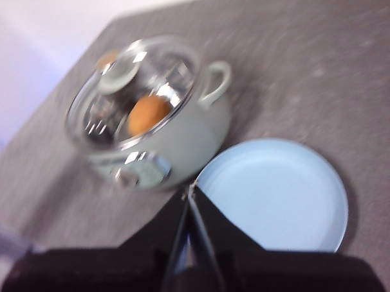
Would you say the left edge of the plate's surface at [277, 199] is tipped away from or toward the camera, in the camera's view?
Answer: Away.
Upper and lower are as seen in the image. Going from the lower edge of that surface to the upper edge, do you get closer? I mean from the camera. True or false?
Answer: False.
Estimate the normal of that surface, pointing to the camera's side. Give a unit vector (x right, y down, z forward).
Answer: [-0.42, -0.54, -0.73]
